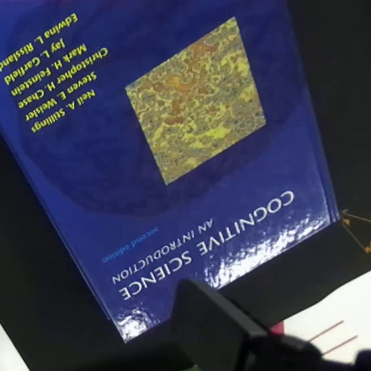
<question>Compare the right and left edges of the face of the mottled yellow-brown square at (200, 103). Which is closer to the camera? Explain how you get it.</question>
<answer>Normal (right, down, forward): x=0.54, y=0.30, z=-0.79
Result: Left.</answer>
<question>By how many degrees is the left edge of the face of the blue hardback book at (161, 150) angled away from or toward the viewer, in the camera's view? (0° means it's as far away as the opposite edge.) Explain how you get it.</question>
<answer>Normal (right, down, forward): x=0.54, y=0.30, z=-0.79
Result: 31° toward.</answer>
